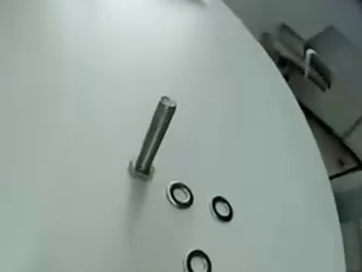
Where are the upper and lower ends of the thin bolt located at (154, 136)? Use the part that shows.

(169, 97) and (139, 175)

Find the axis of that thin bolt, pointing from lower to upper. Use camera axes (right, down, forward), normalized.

[0.37, -0.68, -0.63]

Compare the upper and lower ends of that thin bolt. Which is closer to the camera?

The upper end.

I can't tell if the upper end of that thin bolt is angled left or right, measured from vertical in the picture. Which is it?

Right.

